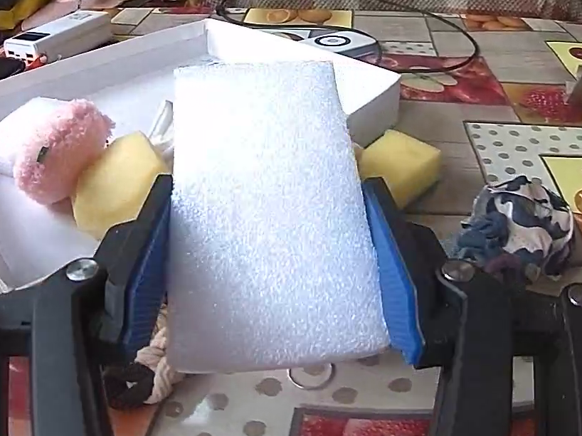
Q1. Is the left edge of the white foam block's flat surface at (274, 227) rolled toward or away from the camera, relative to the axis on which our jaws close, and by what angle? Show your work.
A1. Normal (right, down, forward): (0.03, -0.36, -0.93)
Line between the fingertips: (1.00, -0.01, 0.05)
Result: away from the camera by 1°

